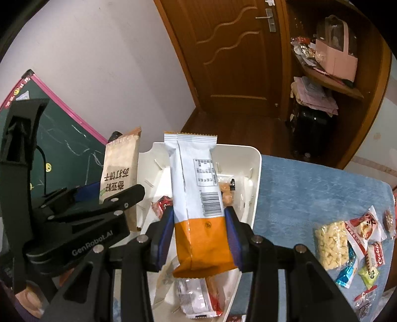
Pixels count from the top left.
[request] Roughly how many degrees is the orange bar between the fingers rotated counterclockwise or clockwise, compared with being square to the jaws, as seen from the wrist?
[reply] Counterclockwise by 9°
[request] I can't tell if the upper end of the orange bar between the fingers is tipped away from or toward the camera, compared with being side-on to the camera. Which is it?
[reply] Away
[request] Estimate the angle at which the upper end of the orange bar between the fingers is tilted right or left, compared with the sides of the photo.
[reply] Left by 6°
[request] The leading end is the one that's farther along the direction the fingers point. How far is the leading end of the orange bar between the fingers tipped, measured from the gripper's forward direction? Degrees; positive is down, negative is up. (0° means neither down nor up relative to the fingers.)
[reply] -46
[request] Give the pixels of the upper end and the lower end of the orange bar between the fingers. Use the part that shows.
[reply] [188, 130] and [205, 277]
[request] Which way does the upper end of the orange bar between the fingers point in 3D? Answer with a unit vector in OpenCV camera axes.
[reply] [-0.11, -0.84, 0.54]
